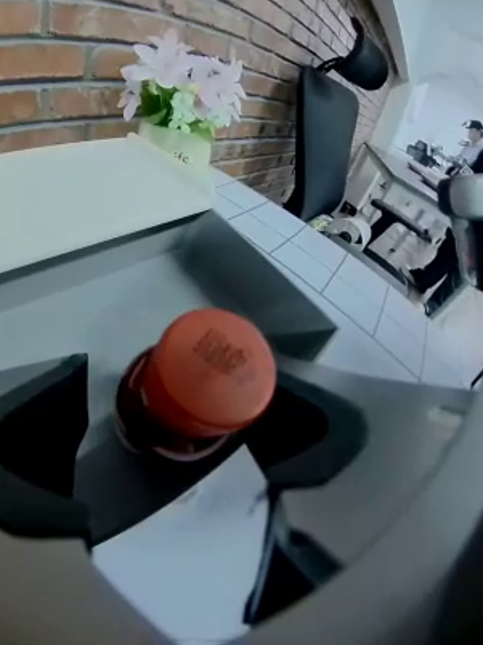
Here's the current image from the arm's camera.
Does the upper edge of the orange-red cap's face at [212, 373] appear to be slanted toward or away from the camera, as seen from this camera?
away from the camera
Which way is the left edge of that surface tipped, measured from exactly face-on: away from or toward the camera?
toward the camera
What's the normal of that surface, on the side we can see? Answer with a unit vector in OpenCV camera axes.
x=0.36, y=-0.44, z=-0.82
